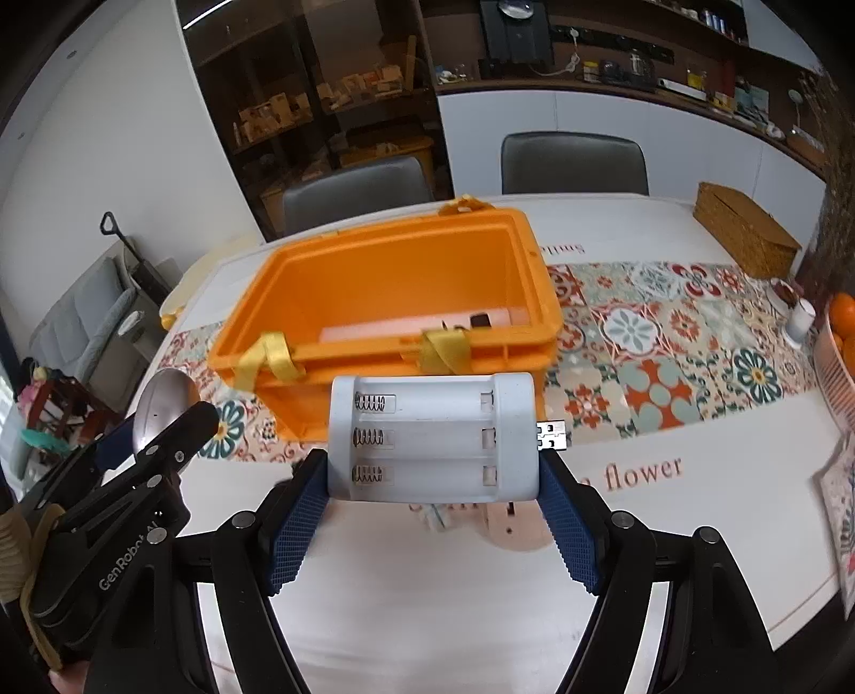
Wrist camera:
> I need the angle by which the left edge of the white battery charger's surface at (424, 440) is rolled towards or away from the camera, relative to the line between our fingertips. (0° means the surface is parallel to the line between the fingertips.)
away by 2°
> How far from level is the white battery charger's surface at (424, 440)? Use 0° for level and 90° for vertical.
22°
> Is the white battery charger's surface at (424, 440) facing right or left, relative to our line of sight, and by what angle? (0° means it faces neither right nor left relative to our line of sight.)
left by 3°
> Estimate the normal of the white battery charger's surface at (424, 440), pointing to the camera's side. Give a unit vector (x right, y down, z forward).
[-0.05, -0.37, -0.93]
